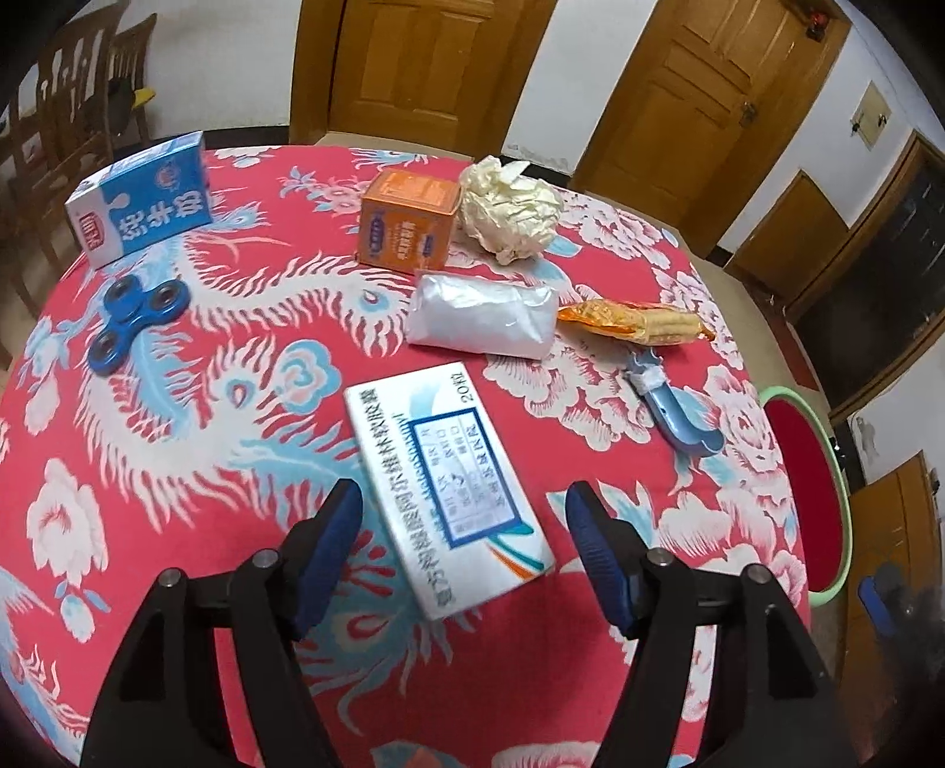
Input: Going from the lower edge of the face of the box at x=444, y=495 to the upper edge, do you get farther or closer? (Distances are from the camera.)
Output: farther
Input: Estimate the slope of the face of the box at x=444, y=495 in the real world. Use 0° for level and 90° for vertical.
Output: 1 deg
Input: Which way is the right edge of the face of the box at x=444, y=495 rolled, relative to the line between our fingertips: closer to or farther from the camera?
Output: farther from the camera
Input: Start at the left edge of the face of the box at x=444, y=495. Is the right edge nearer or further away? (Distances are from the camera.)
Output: further away
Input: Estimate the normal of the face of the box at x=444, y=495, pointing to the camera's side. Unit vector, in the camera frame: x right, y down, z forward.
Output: x=0.24, y=-0.51, z=-0.82
